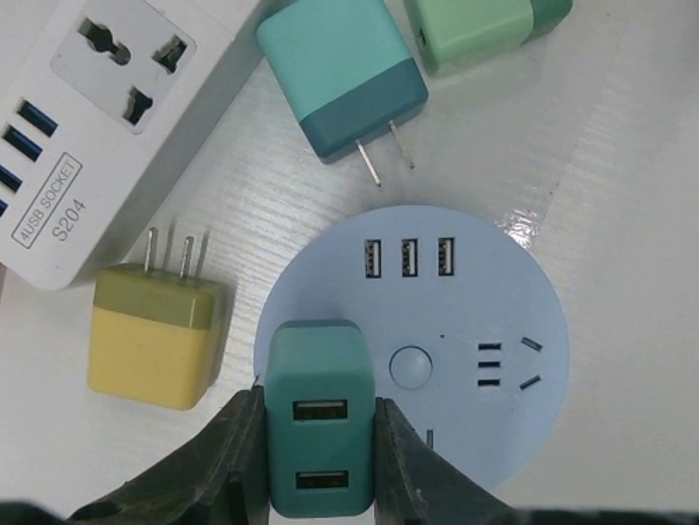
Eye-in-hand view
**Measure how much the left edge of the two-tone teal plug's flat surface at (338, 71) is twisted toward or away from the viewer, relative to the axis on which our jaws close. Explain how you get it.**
Normal (right, down, forward): (-0.04, 0.06, -1.00)
Line between the fingertips: (1.00, 0.01, -0.01)
Result: away from the viewer by 2°

